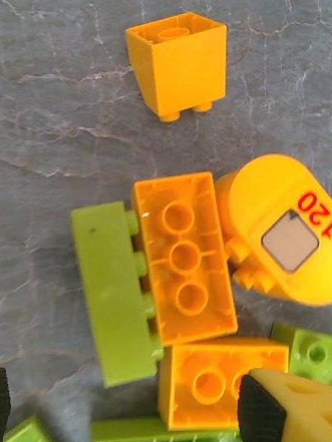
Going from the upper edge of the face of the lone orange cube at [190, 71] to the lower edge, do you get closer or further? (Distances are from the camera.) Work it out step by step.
Normal (right, down, forward): (0.36, 0.53, -0.76)
Result: Further.
